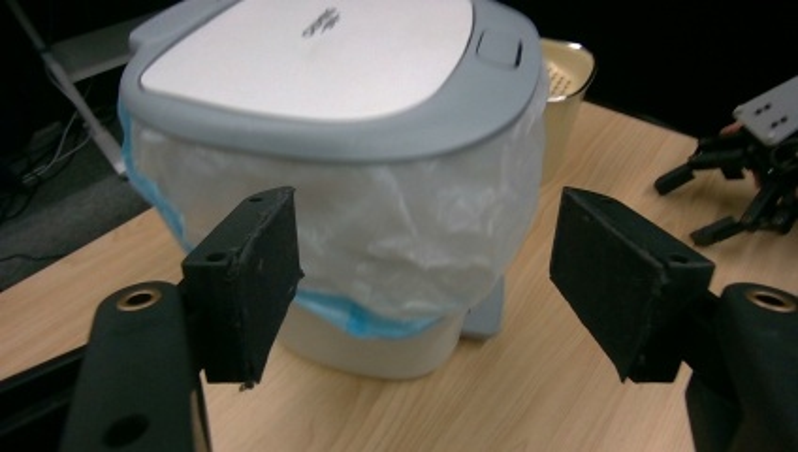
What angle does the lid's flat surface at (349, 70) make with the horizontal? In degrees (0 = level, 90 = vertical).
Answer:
2°
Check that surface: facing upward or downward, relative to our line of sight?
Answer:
Up
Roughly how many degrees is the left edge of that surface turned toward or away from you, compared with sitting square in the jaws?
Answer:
1° away
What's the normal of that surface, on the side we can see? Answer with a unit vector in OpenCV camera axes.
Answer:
[-0.02, -0.67, -0.74]
